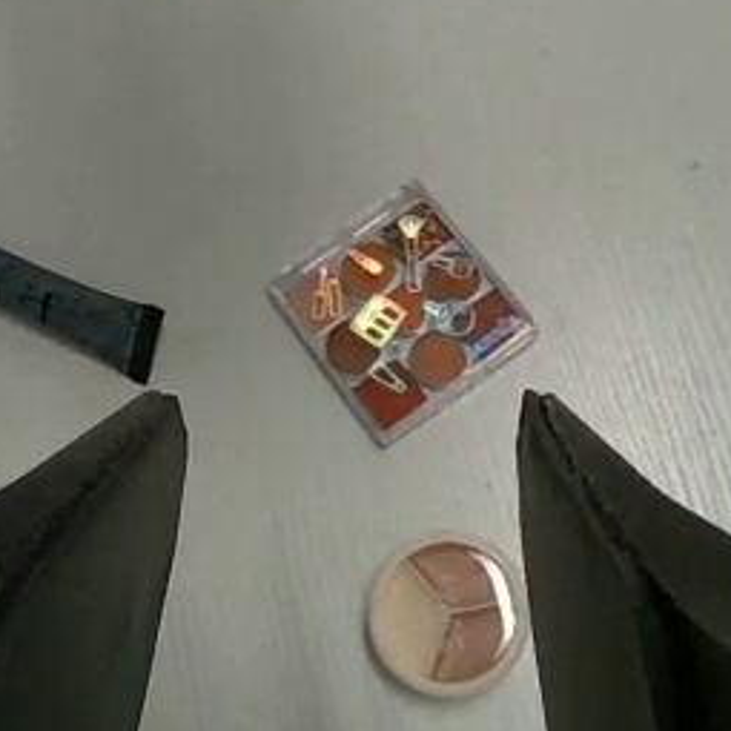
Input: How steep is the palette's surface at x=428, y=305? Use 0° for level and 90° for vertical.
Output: 2°.
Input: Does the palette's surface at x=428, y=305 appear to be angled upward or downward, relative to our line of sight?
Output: Up.
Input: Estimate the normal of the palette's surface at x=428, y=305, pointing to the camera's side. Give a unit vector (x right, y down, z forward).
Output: [-0.09, -0.33, -0.94]
